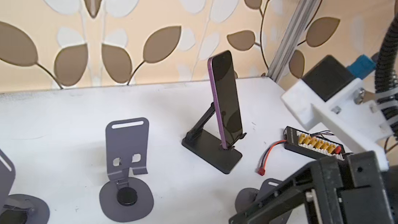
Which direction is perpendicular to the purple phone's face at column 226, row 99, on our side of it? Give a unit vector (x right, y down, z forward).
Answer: (0.82, -0.06, -0.57)
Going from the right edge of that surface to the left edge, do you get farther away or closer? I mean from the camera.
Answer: Closer.
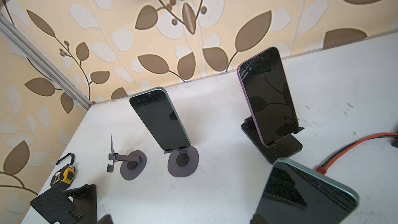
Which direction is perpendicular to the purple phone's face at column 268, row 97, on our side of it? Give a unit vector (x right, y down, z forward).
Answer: (0.18, 0.12, -0.98)
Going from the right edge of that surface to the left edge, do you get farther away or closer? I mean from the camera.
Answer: Closer.
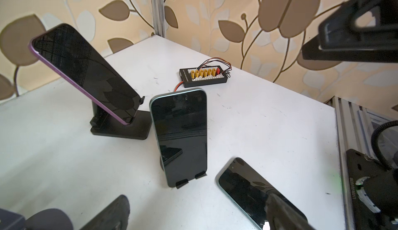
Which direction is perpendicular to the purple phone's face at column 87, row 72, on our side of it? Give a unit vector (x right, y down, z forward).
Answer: (0.89, -0.27, -0.37)
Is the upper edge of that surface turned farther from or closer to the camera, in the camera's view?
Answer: Farther from the camera.
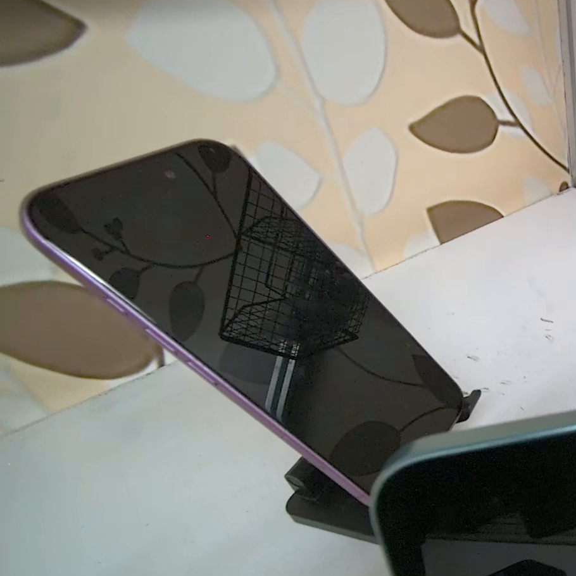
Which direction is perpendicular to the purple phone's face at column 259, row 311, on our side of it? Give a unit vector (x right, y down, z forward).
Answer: (0.34, -0.39, -0.86)
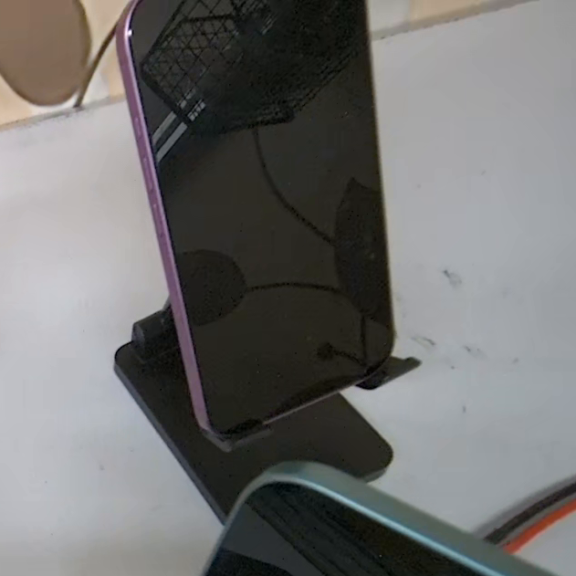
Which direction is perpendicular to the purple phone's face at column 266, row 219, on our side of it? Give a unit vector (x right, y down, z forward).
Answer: (0.56, 0.13, -0.82)
